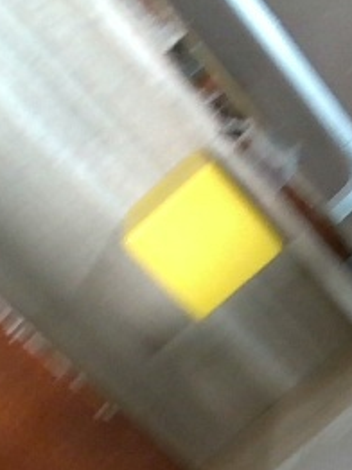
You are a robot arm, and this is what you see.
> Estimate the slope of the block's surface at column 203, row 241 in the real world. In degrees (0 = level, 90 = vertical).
6 degrees.
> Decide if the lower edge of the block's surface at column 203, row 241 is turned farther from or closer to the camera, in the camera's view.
Farther from the camera.
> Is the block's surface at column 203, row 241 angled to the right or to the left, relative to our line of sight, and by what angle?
0 degrees.
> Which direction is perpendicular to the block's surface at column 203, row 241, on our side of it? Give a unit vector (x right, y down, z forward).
x=-0.04, y=0.29, z=-0.96
